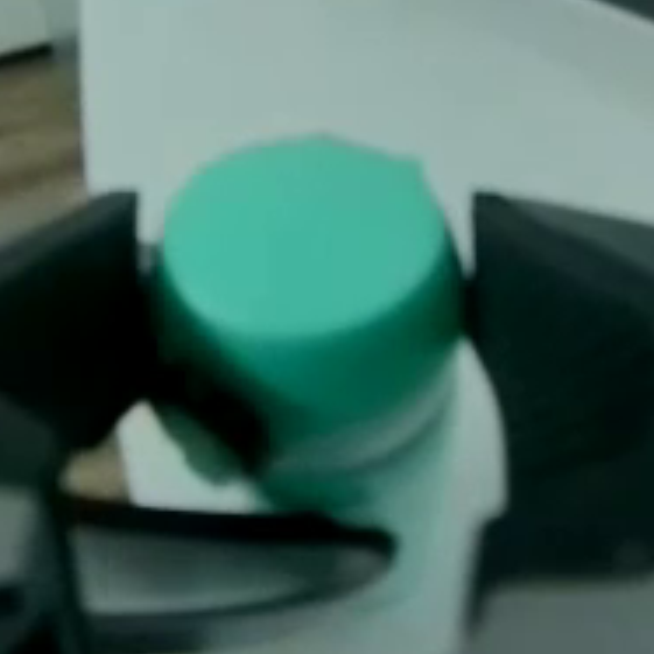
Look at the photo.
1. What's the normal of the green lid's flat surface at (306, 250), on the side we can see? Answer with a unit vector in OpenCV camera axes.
(0.02, -0.45, -0.89)
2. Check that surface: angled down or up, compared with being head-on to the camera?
up
